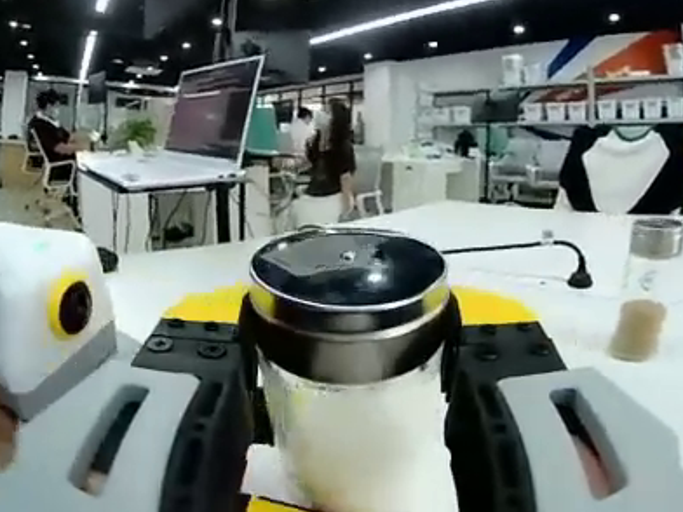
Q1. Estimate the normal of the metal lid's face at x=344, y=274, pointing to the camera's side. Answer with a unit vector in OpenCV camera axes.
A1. [0.02, -0.86, -0.52]

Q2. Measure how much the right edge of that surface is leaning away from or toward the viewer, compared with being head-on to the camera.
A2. away from the viewer by 2°

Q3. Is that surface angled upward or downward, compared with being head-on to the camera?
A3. upward

